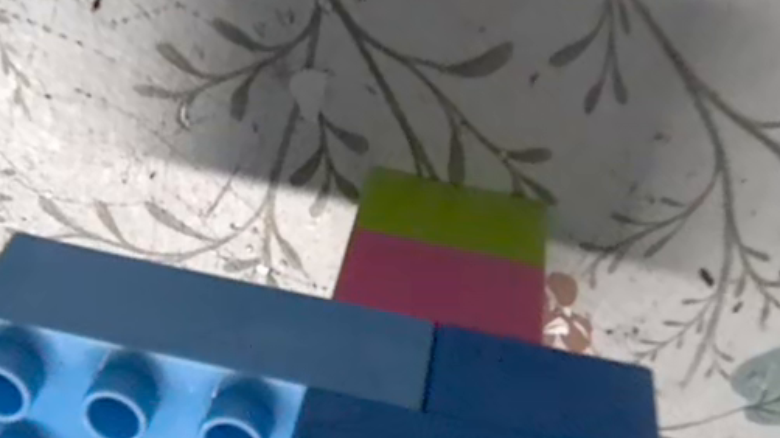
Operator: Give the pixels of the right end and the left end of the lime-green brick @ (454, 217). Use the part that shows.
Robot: (549, 237) and (359, 196)
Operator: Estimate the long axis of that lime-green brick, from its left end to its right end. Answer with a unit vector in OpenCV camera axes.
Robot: [0.98, 0.20, -0.07]
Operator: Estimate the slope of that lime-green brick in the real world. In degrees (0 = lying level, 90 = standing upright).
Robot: 1°
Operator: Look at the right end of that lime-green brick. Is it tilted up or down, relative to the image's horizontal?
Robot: Down
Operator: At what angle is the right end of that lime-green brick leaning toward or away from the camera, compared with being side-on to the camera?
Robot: 0°
